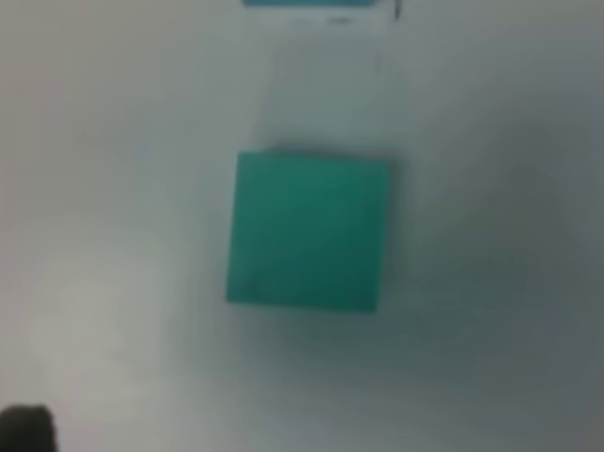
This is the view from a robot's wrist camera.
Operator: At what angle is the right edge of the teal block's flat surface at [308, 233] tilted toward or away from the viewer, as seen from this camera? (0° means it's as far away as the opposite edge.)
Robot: 1 degree away
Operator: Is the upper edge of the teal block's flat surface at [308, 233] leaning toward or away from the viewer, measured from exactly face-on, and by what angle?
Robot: 2 degrees away
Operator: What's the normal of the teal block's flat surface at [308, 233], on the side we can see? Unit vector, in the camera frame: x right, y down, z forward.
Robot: x=0.01, y=-0.04, z=-1.00
